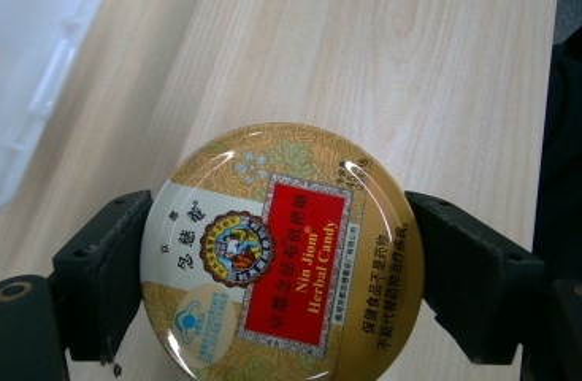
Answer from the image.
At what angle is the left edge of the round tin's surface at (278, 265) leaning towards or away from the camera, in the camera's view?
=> Towards by 4 deg.
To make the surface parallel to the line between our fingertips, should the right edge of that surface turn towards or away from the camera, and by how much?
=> Turn it away from the camera by 1 deg.
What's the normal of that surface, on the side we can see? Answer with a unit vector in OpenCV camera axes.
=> [0.11, -0.10, -0.99]
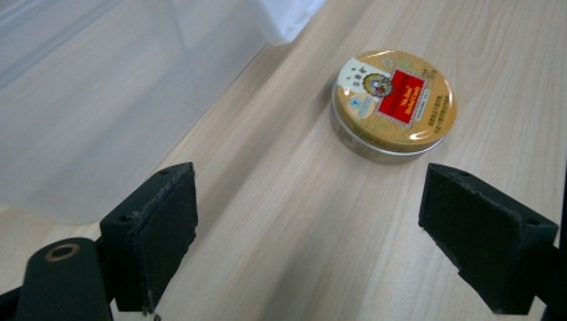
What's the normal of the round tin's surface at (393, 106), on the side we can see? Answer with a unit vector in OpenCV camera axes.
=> [0.05, -0.45, -0.89]
